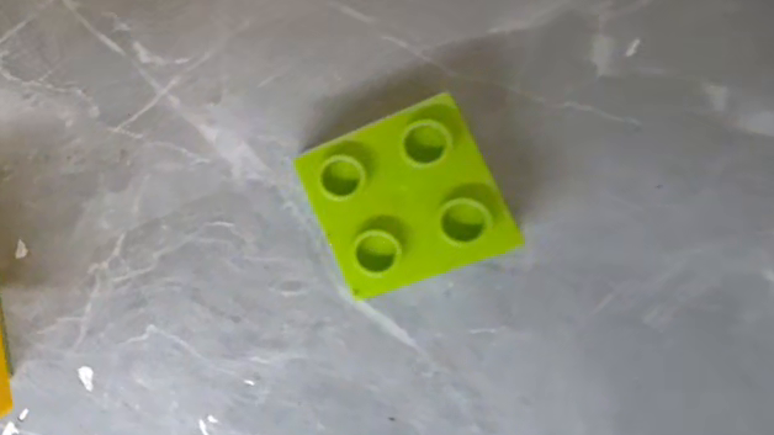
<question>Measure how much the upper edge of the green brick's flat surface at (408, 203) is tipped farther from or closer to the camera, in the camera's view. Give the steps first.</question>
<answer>Normal (right, down, forward): x=0.02, y=0.02, z=-1.00
Result: 0°</answer>
